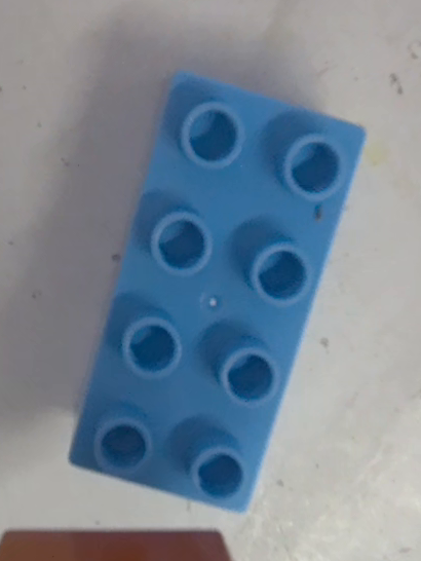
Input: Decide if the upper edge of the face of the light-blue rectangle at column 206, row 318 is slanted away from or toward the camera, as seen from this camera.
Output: toward
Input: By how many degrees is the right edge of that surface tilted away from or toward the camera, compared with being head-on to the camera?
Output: 7° away
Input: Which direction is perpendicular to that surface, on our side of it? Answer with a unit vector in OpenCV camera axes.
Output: [0.12, 0.20, -0.97]
